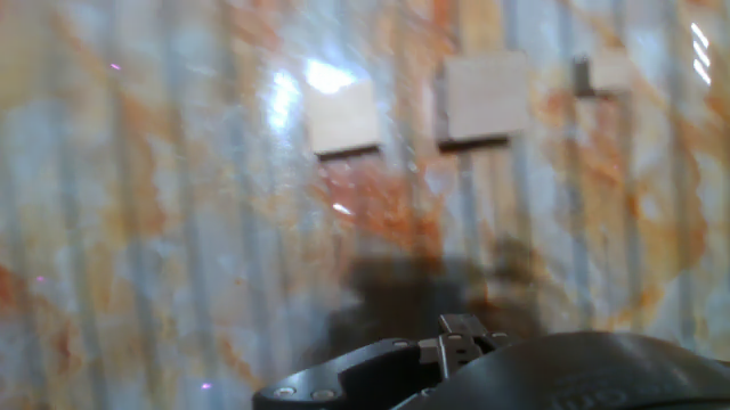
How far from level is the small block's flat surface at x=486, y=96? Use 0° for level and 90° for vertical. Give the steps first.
Normal (right, down, forward): [0.02, 0.08, -1.00]
Up: [0.05, 0.06, -1.00]
Result: 2°.
